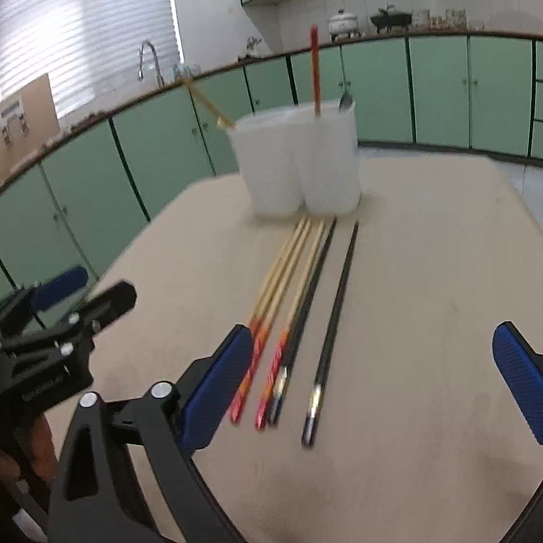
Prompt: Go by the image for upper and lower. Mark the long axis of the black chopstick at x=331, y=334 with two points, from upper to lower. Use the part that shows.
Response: x=358, y=220 and x=306, y=447

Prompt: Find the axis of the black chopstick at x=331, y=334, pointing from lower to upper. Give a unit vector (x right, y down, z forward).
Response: x=0.34, y=-0.67, z=0.66

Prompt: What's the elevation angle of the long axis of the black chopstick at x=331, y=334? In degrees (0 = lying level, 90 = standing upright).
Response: 0 degrees.

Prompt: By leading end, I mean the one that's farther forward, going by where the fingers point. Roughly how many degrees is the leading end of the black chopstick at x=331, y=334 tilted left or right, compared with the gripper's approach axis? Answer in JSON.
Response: {"direction": "right", "degrees": 6}

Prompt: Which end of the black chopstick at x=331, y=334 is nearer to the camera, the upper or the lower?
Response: The lower end.

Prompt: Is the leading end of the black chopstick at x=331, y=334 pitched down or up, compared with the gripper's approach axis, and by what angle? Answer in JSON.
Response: {"direction": "up", "degrees": 21}

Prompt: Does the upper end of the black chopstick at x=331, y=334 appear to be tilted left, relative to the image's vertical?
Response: Nope.

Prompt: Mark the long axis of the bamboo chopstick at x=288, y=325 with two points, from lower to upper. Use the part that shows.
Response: x=256, y=429 and x=326, y=221

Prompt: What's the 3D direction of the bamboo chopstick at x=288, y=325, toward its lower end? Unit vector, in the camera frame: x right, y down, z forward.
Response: x=-0.33, y=0.65, z=-0.68

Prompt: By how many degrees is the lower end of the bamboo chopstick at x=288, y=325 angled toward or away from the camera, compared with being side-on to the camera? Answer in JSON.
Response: {"direction": "toward", "degrees": 40}

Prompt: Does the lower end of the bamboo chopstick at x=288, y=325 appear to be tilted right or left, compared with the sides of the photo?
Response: Left.

